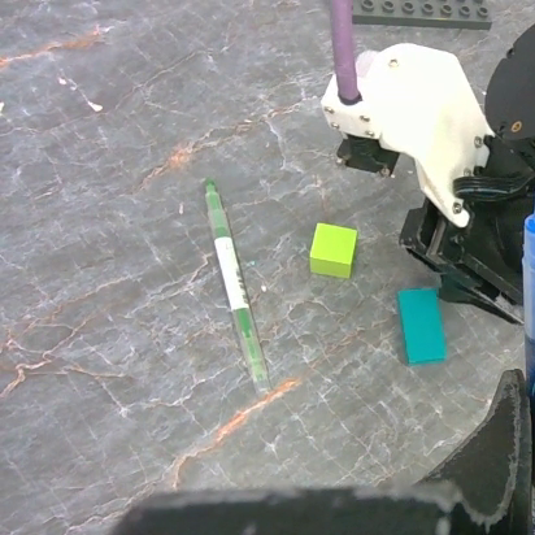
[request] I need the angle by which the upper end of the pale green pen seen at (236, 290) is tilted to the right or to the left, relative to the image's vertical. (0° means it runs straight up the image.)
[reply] 15° to the left
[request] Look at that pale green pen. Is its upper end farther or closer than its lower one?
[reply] farther
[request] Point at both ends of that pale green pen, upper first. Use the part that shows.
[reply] (207, 179) and (263, 394)
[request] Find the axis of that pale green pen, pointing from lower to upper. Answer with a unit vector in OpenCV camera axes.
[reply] (-0.21, -0.91, 0.36)
